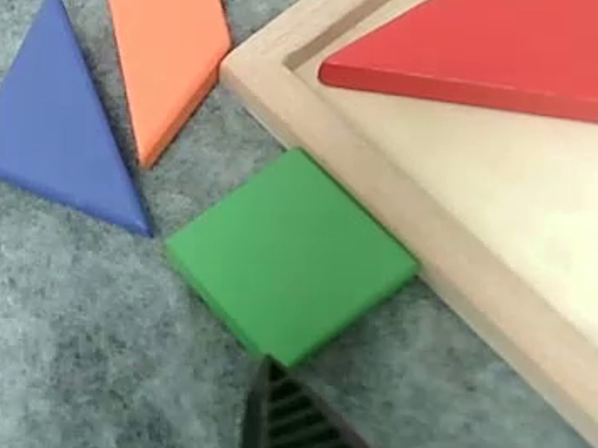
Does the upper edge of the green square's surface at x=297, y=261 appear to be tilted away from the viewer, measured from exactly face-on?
Yes.
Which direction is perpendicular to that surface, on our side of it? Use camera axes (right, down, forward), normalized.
(0.11, -0.40, -0.91)
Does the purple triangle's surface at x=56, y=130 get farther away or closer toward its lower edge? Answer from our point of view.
Closer.
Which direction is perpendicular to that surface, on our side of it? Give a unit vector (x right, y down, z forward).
(0.05, -0.35, -0.94)
